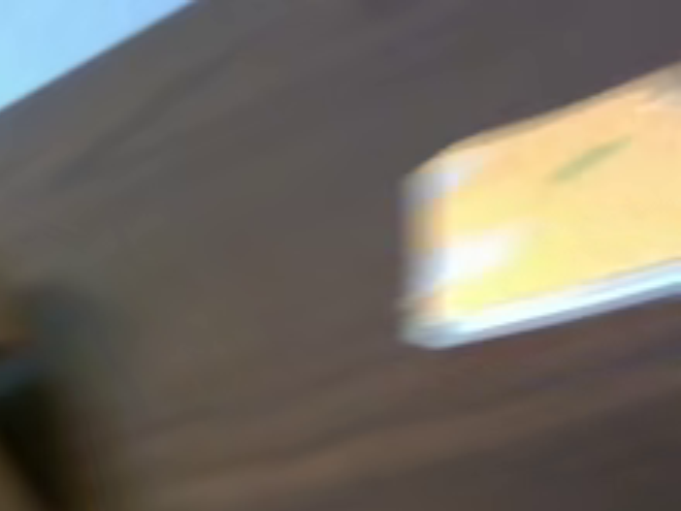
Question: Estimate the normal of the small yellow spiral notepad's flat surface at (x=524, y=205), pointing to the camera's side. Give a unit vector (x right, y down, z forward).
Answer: x=-0.31, y=-0.69, z=-0.66

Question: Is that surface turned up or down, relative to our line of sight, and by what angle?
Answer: Up by 47°

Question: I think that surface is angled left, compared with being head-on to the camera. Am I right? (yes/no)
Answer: Yes

